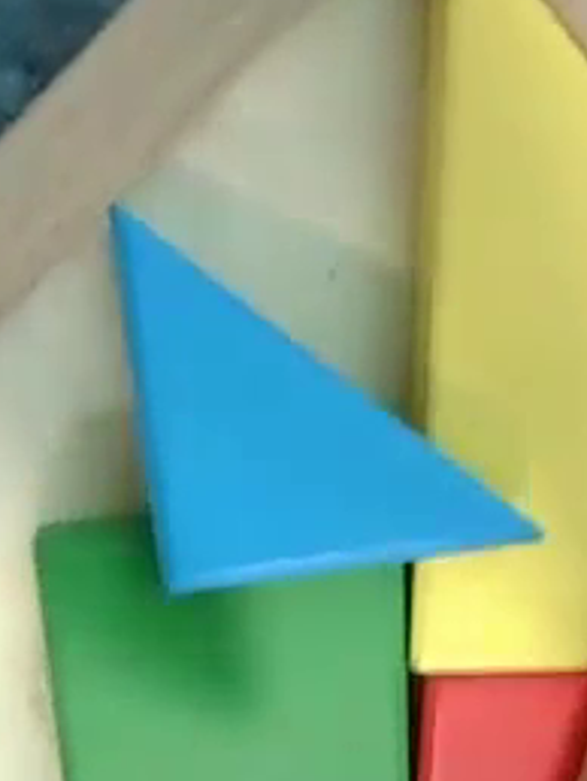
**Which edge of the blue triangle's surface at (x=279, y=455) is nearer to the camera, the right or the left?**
the left edge

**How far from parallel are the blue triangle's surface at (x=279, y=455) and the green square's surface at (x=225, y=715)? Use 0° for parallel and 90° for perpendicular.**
20 degrees

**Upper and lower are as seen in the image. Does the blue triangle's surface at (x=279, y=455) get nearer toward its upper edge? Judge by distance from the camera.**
no

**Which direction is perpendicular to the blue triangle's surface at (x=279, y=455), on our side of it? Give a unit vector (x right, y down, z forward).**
(0.18, -0.19, -0.96)

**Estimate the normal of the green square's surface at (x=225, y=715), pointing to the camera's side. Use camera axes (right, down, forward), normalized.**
(0.13, 0.15, -0.98)

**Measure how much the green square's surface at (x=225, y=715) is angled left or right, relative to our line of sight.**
right by 5 degrees

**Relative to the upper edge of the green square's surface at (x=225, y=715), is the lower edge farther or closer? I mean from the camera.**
farther

